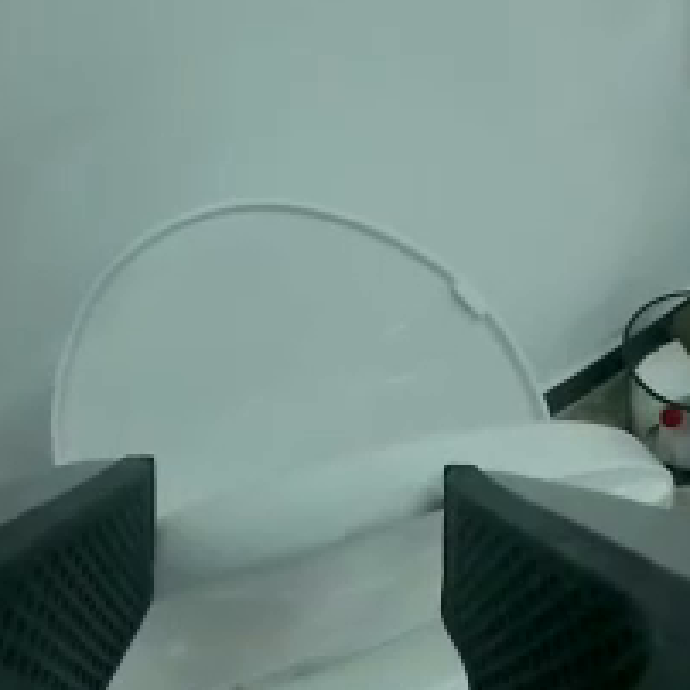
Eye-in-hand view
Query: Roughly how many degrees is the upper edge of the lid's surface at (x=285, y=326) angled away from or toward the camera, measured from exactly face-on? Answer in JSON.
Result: {"direction": "toward", "degrees": 21}
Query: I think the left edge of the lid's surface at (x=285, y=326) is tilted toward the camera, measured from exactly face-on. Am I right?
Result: Yes
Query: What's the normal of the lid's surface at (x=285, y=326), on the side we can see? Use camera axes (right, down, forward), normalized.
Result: [0.25, 0.39, -0.89]
